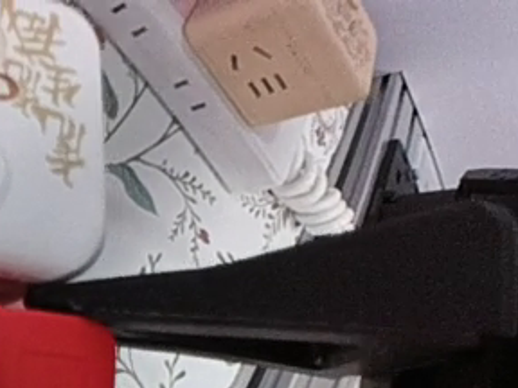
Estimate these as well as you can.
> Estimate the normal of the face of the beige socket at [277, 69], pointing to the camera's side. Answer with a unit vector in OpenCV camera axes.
(-0.27, 0.65, -0.71)
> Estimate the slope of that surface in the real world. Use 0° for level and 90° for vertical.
90°
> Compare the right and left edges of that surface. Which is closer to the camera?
Right
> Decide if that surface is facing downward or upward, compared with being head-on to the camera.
Down
